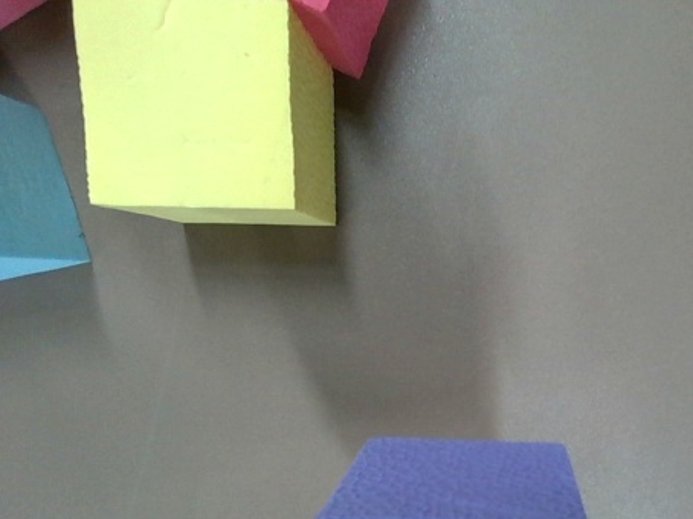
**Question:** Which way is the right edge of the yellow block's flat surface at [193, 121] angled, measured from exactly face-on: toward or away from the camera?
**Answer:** toward

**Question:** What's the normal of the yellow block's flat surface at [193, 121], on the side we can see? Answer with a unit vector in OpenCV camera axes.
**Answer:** (-0.19, -0.02, -0.98)

